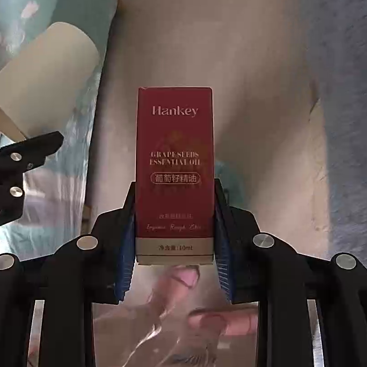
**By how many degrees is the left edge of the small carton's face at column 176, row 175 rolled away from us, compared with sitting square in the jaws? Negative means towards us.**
0

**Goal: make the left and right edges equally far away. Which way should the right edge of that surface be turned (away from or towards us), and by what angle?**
0°.

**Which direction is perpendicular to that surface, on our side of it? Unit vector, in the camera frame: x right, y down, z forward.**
(0.02, 0.01, -1.00)

